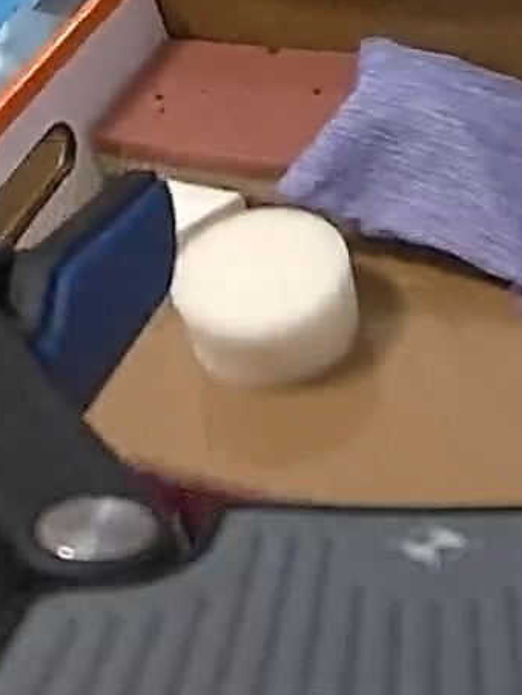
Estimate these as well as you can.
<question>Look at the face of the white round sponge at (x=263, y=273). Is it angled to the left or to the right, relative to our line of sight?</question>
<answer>left</answer>
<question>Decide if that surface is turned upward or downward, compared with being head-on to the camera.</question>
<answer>up</answer>
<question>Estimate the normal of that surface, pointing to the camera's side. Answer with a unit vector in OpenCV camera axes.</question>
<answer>(-0.20, -0.61, -0.77)</answer>
